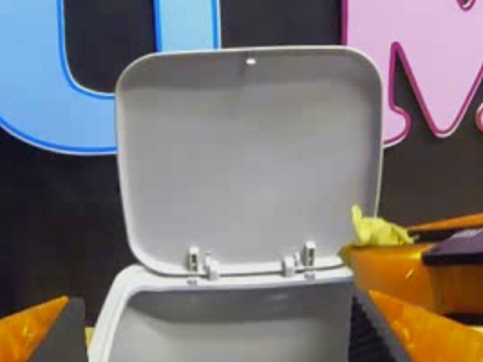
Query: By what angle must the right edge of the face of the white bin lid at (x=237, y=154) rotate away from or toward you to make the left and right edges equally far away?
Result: Turn it 4 deg toward me
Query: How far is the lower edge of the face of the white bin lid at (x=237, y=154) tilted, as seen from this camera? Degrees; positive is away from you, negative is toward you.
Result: 21
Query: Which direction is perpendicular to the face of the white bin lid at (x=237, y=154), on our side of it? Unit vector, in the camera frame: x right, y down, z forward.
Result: (0.07, 0.41, -0.91)
